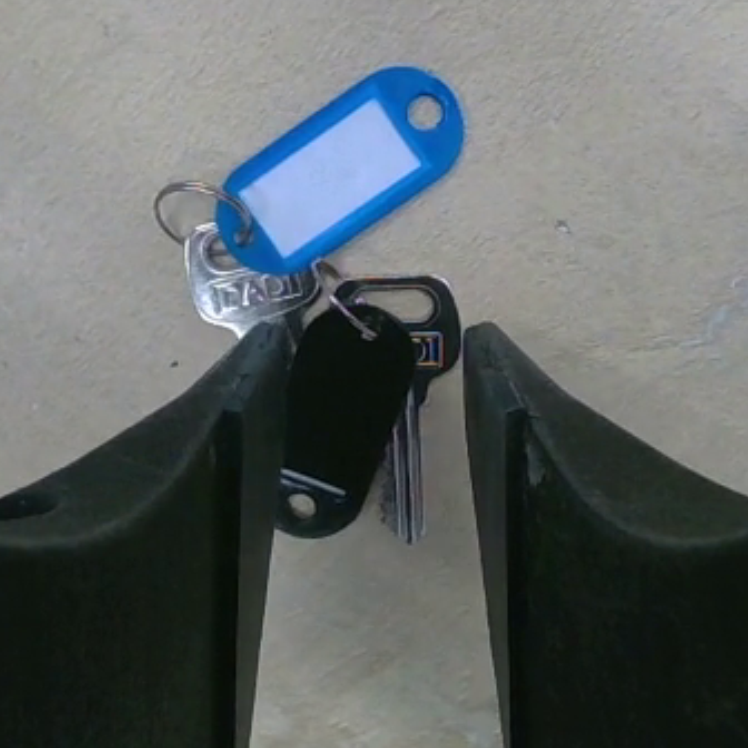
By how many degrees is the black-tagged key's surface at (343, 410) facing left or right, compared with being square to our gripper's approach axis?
3° left
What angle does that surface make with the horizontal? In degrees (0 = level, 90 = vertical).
3°
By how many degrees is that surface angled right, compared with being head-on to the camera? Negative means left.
-5
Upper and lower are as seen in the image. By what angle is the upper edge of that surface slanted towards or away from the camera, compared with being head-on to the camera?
17° towards the camera
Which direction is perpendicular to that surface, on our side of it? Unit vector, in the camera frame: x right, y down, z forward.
[-0.05, 0.26, -0.96]
